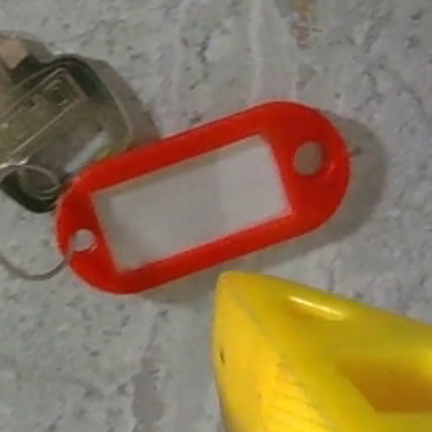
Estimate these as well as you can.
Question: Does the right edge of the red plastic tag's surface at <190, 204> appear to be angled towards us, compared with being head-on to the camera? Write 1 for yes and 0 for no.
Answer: 0

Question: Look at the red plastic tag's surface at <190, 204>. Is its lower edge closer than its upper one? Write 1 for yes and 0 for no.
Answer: 0

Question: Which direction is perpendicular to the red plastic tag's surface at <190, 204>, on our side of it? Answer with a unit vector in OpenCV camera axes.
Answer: x=0.25, y=0.27, z=-0.93

